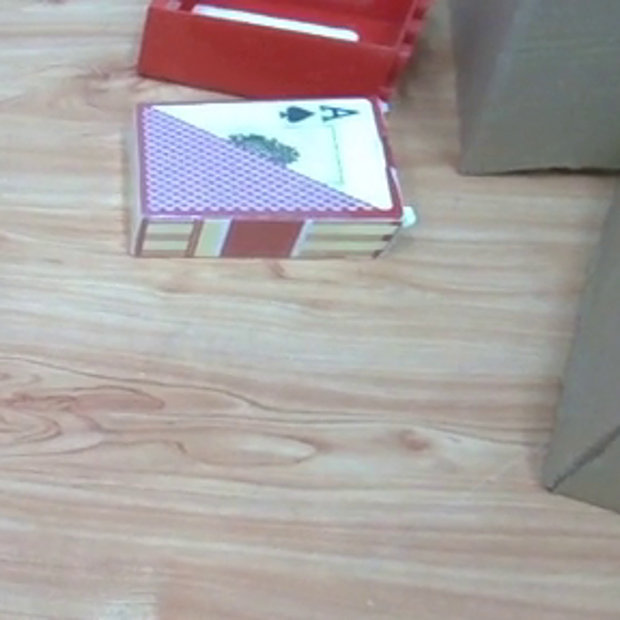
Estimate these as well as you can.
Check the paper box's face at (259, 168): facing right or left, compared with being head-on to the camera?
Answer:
right
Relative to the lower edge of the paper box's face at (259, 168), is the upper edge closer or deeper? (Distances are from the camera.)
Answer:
deeper
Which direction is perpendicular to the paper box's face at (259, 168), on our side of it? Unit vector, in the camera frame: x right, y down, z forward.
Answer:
x=0.26, y=-0.64, z=-0.72
